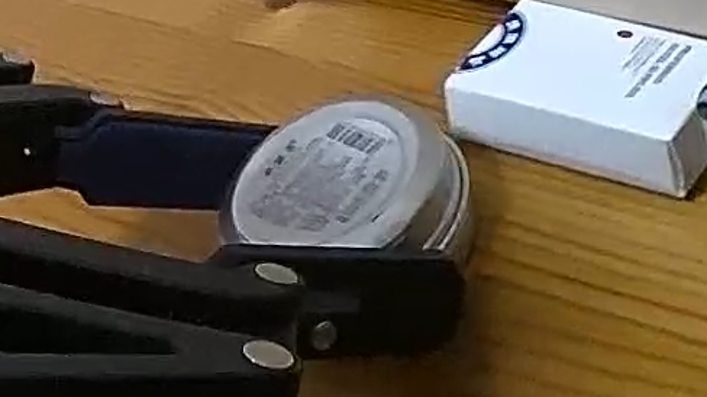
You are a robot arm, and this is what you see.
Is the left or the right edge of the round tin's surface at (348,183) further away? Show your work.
Normal (right, down, forward): [-0.35, -0.63, -0.69]
Result: left
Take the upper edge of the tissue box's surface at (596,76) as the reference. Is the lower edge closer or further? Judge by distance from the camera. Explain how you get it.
Normal (right, down, forward): [-0.40, -0.67, -0.62]
Result: closer
